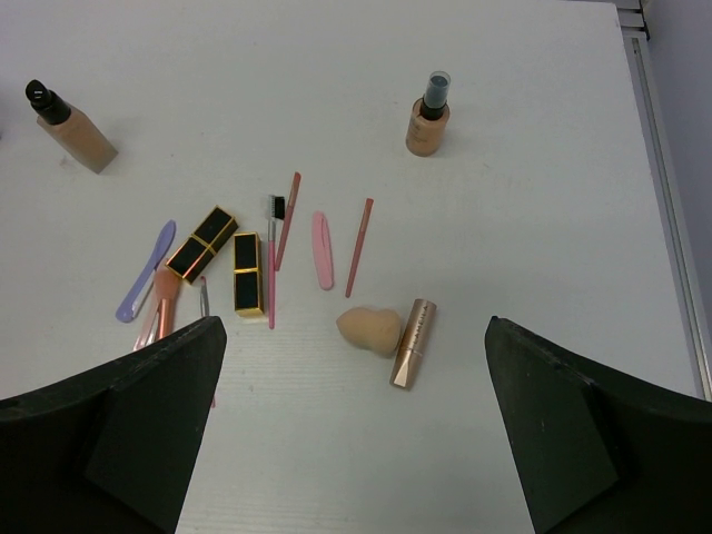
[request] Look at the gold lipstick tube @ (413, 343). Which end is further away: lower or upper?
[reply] The upper end
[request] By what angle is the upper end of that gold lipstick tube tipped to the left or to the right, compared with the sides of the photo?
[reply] To the right by 18°
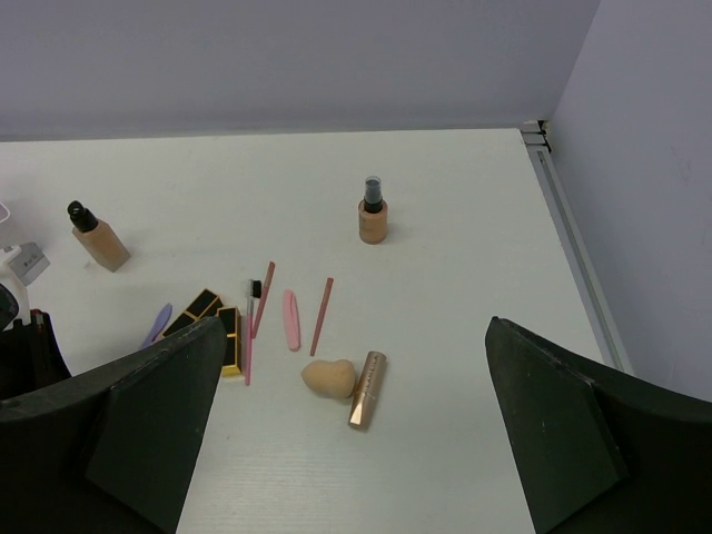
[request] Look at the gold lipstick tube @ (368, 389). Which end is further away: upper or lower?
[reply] The upper end
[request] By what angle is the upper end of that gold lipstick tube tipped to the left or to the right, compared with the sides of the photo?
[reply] To the right by 17°
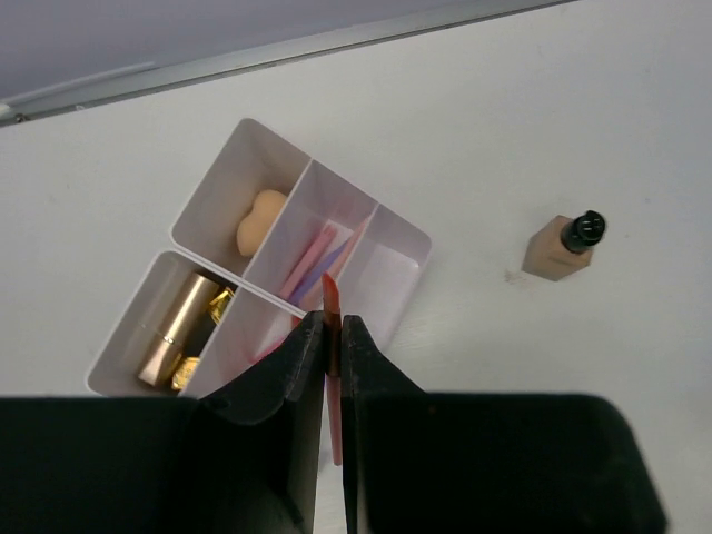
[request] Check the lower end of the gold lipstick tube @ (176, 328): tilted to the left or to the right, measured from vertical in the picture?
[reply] To the left
